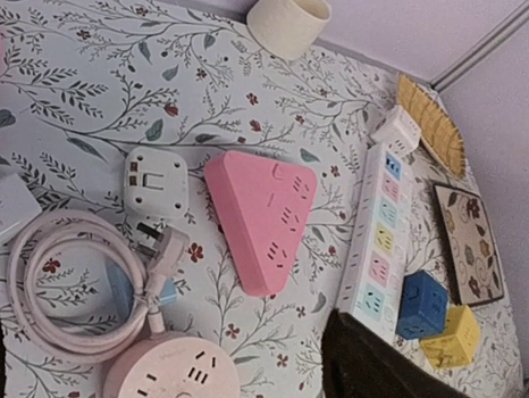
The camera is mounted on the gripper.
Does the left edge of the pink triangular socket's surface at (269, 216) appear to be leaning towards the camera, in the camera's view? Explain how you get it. Normal (right, down, forward): (0.71, -0.25, -0.66)
Result: Yes
